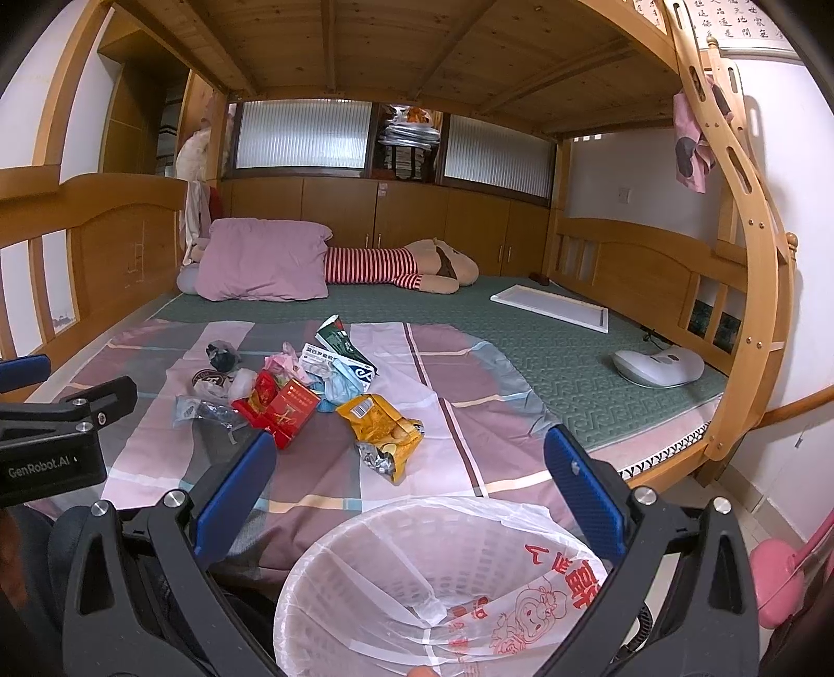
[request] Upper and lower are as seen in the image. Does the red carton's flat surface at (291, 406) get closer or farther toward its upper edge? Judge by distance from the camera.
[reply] farther
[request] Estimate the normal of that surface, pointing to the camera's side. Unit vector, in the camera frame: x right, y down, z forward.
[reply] x=0.41, y=-0.54, z=-0.73
